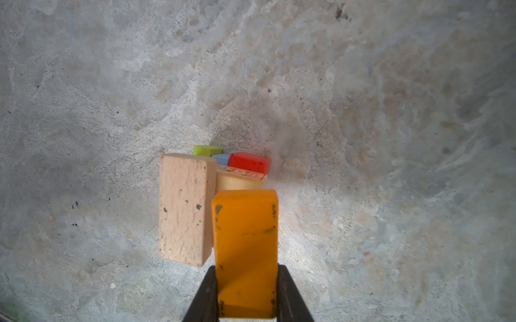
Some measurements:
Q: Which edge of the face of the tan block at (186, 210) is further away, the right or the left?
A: The left edge
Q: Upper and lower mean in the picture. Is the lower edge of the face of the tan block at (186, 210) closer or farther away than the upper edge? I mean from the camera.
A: Farther away
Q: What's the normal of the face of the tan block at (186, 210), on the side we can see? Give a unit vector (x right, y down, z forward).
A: [-0.16, 0.09, -0.98]
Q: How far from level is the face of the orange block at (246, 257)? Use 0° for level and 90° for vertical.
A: 9 degrees
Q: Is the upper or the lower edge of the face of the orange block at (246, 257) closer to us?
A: The upper edge
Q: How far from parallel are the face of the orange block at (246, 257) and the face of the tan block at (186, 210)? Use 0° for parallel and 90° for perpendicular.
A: 9 degrees
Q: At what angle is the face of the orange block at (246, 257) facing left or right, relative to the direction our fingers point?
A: Left by 4 degrees
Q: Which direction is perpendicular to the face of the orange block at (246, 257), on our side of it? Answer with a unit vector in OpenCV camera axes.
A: [0.00, 0.10, -1.00]
